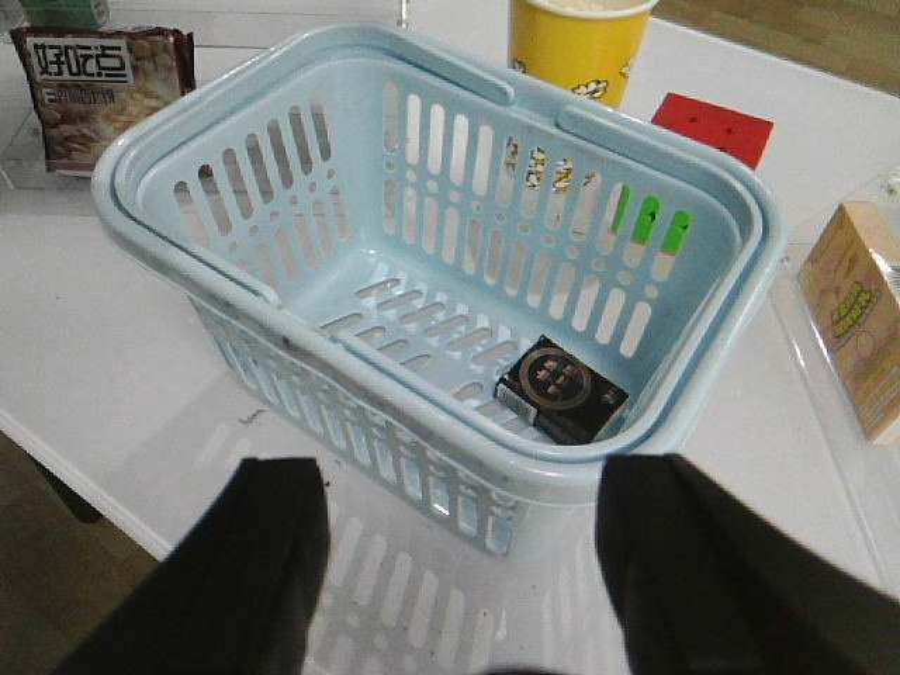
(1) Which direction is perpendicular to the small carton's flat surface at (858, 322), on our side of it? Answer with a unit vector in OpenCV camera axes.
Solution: [-1.00, -0.03, -0.05]
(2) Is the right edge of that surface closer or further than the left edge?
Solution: Closer.
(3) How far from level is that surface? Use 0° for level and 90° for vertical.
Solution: 89°.
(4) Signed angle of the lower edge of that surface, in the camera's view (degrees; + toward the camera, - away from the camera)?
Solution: 3
